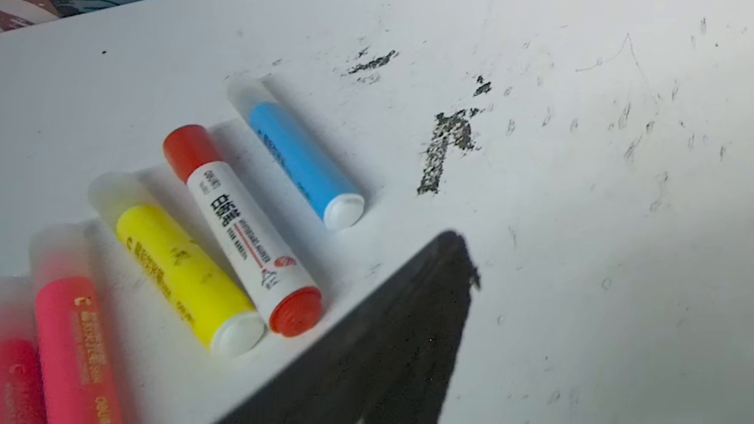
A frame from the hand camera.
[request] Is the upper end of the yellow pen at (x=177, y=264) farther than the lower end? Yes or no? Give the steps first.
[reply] Ends: upper (x=103, y=174); lower (x=247, y=350)
Axis, lower to upper (right, down, forward): [-0.53, -0.46, 0.71]
Result: Yes
